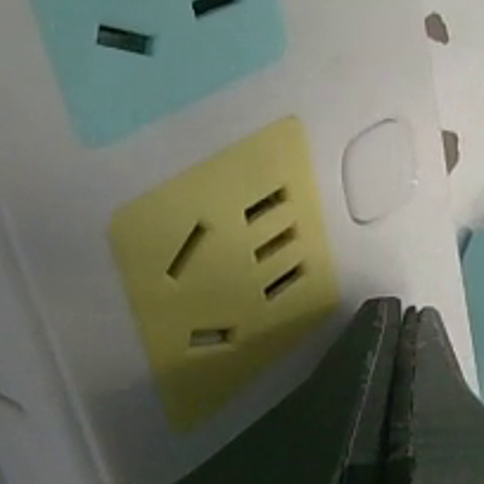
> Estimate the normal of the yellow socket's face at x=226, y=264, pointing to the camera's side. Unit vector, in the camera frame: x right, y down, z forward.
[0.66, 0.21, -0.72]
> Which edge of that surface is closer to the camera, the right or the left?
the left edge
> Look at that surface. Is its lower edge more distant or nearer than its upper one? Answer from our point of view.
more distant
